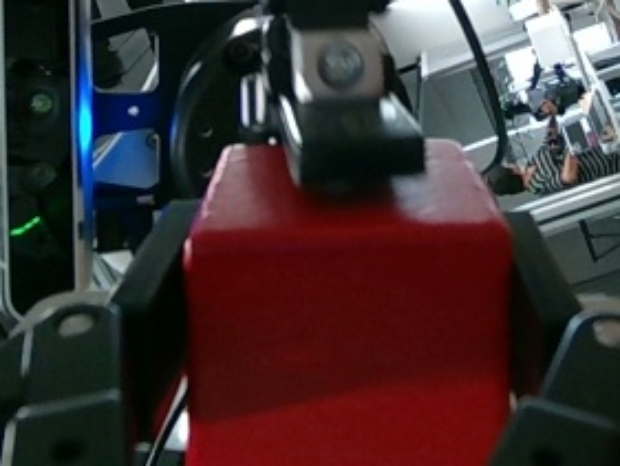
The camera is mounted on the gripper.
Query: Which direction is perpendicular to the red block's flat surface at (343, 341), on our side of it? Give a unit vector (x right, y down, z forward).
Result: x=0.00, y=0.38, z=-0.93
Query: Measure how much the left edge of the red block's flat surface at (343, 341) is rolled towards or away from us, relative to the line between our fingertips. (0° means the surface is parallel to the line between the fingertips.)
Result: 6° towards
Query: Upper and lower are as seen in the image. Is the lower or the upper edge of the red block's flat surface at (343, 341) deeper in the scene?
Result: Lower
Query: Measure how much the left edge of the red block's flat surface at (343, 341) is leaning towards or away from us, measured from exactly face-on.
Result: 2° towards
